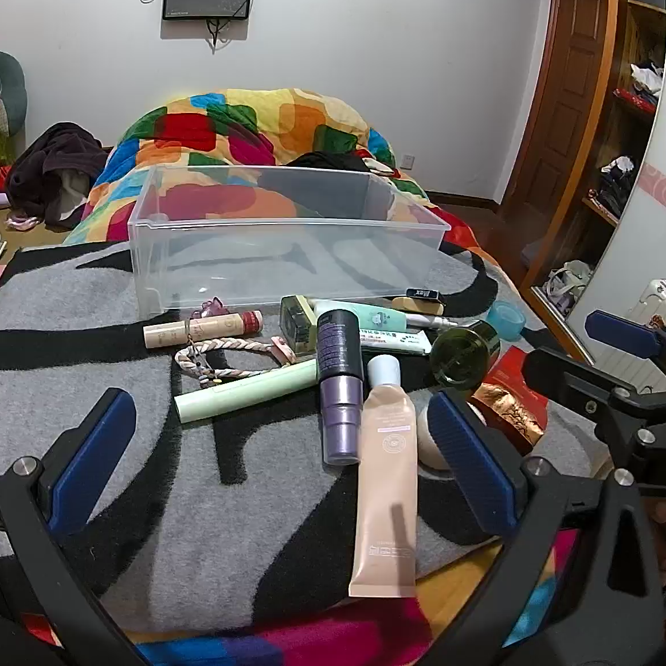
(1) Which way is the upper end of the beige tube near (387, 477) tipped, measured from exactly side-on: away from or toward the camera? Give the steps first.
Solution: Ends: upper (386, 355); lower (379, 597)
Axis, lower to upper (right, down, forward): x=0.07, y=-0.68, z=0.73
Result: Away.
